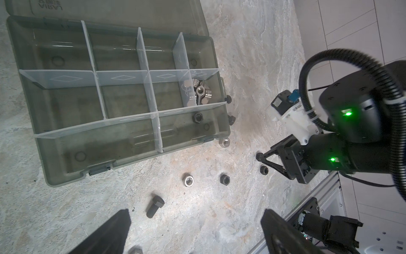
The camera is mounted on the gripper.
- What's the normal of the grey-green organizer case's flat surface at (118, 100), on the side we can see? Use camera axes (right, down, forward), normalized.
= x=0.49, y=-0.10, z=-0.86
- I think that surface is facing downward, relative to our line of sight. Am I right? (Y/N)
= N
